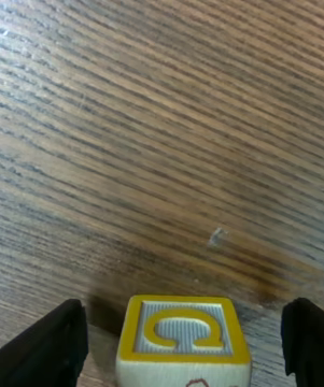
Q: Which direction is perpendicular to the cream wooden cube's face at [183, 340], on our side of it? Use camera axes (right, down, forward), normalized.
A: [0.01, -0.95, -0.33]
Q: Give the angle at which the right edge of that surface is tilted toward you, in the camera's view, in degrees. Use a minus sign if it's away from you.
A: -3
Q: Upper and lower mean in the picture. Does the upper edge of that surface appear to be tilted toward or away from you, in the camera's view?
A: away
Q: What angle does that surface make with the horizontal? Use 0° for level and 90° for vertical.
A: 82 degrees
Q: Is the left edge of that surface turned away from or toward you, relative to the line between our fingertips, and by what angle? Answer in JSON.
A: {"direction": "toward", "degrees": 2}
